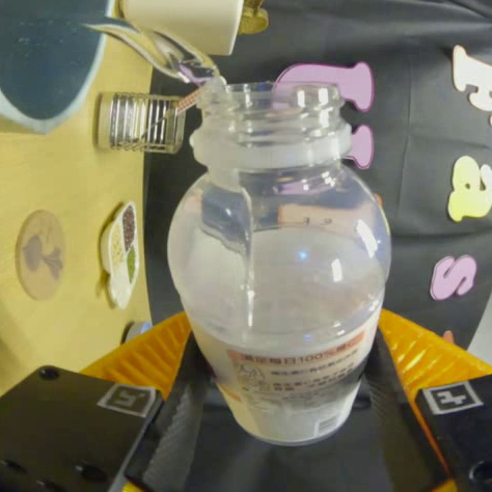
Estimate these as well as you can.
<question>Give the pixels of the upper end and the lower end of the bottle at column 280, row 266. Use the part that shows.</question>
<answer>column 269, row 83 and column 297, row 444</answer>
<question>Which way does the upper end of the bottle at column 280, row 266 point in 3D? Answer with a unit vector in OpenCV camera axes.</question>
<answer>[-0.07, -0.95, -0.30]</answer>
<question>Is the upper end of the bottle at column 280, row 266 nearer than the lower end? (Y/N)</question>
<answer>Y</answer>
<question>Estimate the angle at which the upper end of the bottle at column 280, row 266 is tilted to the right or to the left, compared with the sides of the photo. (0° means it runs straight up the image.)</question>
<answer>To the left by 4 degrees.</answer>
